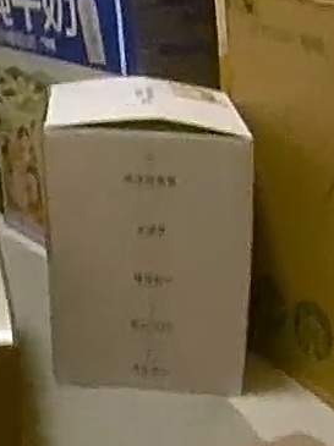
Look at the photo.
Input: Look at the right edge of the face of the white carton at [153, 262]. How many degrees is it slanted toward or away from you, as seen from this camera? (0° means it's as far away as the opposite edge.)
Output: 3° away
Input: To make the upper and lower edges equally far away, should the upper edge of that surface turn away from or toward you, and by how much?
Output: turn it 22° away from me
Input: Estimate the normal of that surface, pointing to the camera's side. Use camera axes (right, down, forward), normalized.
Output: [0.06, 0.33, -0.94]
